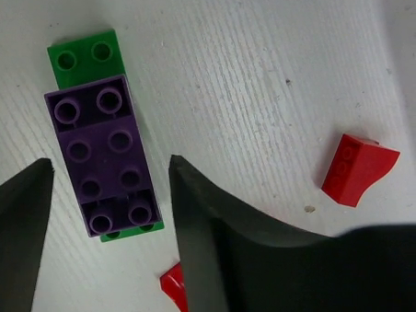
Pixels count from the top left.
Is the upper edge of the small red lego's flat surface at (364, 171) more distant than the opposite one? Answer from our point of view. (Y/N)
N
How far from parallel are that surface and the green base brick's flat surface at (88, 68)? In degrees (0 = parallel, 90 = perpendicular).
6 deg.
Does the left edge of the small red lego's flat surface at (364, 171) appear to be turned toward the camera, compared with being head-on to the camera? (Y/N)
Y
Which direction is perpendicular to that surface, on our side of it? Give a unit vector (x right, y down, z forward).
x=0.20, y=0.36, z=-0.91
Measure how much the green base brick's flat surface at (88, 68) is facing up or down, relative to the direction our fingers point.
41 deg up.
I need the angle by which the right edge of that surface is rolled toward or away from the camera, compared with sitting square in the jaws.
2 deg toward the camera.
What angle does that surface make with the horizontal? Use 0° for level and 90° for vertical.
7 deg.
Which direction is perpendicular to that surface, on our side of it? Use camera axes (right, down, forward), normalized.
x=0.18, y=0.26, z=-0.95
